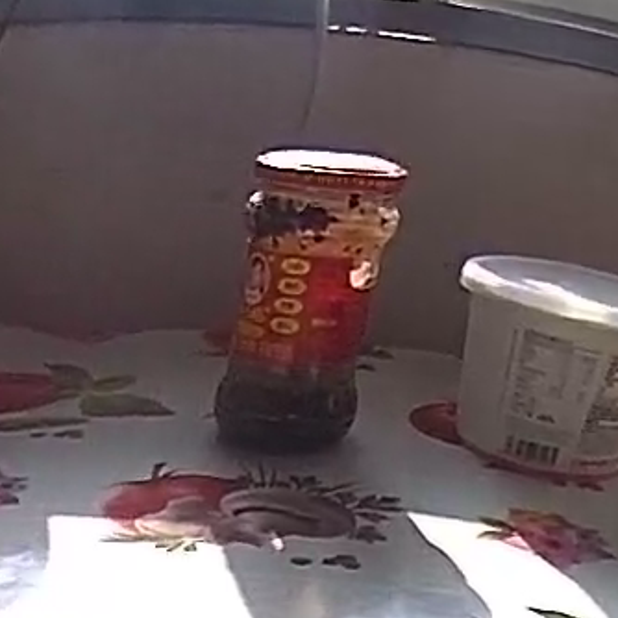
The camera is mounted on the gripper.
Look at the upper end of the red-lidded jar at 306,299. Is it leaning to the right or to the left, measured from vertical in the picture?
To the right

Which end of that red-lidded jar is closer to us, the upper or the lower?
The upper end

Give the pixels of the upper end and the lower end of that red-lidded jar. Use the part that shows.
343,150 and 275,450

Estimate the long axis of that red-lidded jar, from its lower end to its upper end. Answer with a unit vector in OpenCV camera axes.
x=0.16, y=-0.96, z=-0.24

